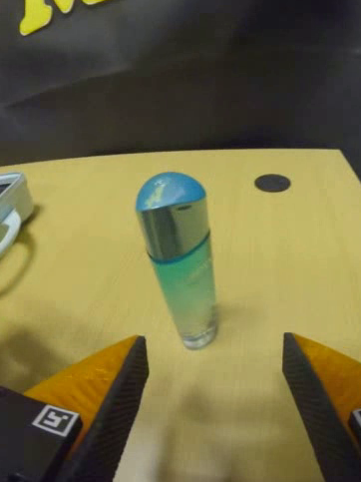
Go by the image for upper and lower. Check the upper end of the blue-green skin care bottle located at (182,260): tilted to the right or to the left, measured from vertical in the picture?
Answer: left
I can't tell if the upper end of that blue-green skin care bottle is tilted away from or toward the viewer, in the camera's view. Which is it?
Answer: toward
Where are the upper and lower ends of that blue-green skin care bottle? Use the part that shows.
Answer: (165,172) and (203,347)
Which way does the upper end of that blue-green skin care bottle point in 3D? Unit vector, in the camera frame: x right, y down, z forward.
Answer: [-0.14, -0.77, -0.62]
